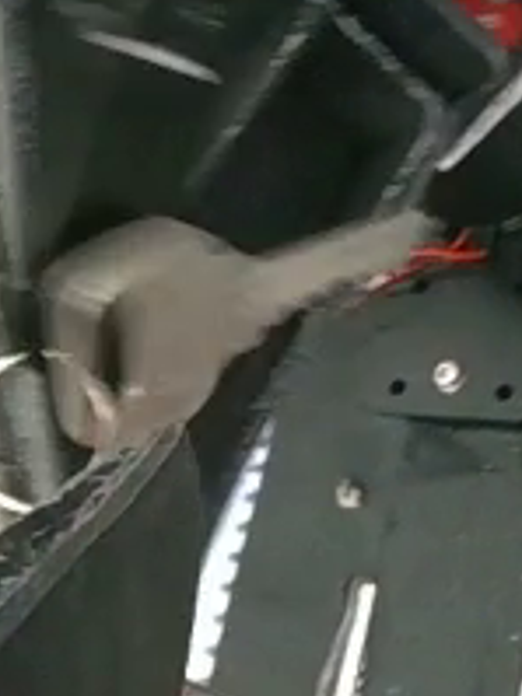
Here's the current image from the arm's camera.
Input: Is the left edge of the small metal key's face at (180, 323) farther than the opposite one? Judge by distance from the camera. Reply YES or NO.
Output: NO
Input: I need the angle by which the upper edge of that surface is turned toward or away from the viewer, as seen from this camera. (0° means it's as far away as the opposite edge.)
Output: away by 2 degrees
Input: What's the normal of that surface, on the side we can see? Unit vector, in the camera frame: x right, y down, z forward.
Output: x=0.57, y=-0.02, z=-0.82
